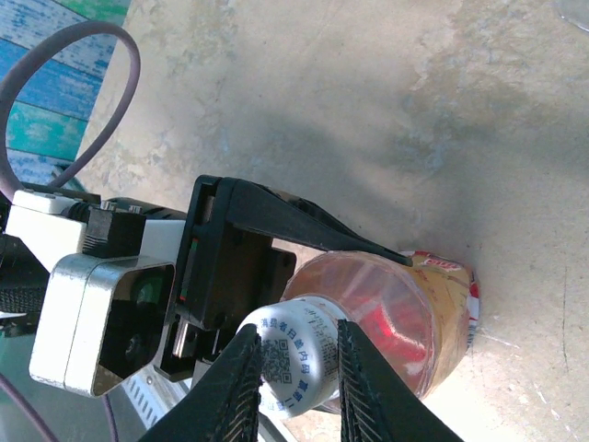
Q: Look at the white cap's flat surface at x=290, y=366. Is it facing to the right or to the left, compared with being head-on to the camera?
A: left
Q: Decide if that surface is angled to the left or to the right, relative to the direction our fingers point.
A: left
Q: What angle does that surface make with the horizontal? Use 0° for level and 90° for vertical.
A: 12 degrees
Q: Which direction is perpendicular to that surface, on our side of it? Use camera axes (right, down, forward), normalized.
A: [-0.40, -0.11, -0.91]
